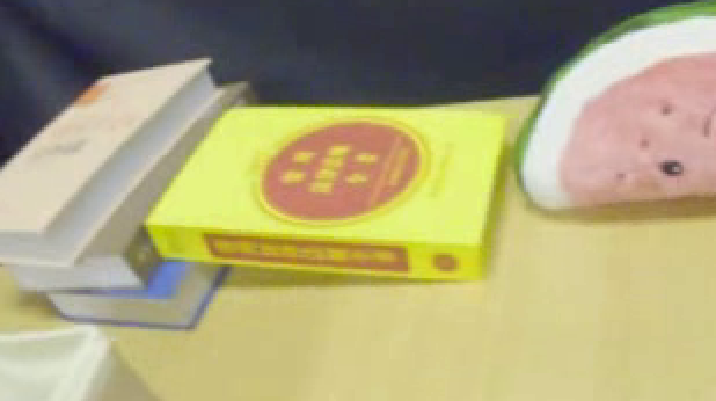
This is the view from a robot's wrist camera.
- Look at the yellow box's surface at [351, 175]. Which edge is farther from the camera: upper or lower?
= Upper
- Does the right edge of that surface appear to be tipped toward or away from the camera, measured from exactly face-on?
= Toward
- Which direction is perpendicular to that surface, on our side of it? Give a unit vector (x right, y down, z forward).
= (-0.16, -0.74, -0.66)
